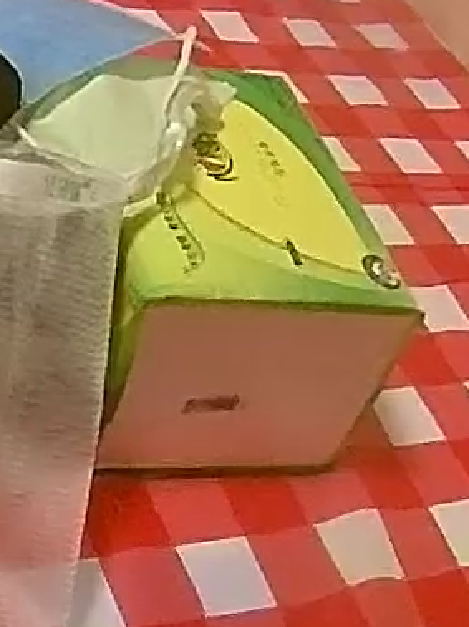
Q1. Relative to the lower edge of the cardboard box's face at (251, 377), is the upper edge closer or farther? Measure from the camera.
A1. Closer.

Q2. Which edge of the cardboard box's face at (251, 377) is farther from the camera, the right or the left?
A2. Right.

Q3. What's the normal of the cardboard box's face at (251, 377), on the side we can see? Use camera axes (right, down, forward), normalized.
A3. [0.30, 0.69, -0.66]

